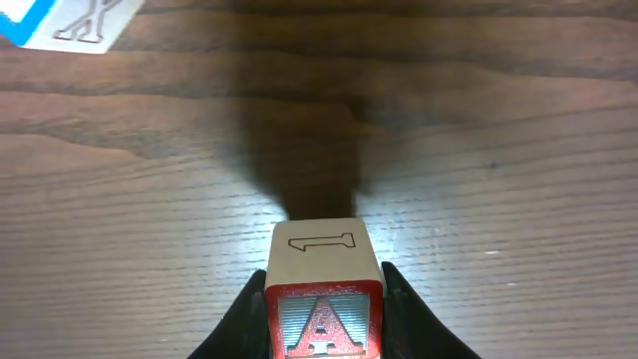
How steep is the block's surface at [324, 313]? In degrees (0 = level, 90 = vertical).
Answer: 6°
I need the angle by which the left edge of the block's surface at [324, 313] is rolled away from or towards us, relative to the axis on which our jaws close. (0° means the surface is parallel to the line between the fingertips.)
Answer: Towards us by 1°
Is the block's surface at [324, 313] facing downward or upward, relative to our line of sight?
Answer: Downward
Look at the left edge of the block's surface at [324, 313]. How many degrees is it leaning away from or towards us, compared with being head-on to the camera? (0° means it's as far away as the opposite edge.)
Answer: Towards us by 3°
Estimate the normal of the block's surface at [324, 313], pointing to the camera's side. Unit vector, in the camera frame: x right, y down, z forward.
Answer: (0.02, 0.22, -0.98)
